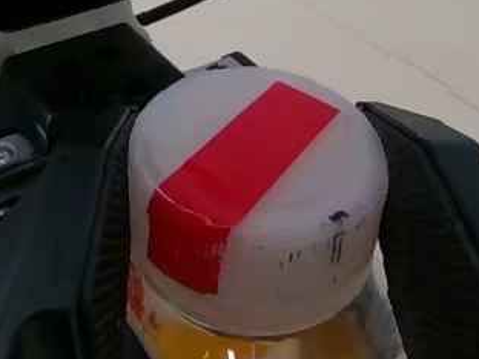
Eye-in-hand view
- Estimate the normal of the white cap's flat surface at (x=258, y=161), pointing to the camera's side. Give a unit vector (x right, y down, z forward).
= [0.05, -0.66, -0.75]
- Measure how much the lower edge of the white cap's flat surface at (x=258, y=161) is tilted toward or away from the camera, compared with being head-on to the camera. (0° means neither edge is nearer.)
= 43 degrees toward the camera
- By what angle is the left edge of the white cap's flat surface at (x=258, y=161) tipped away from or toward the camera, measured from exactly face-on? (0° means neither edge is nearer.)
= 5 degrees toward the camera
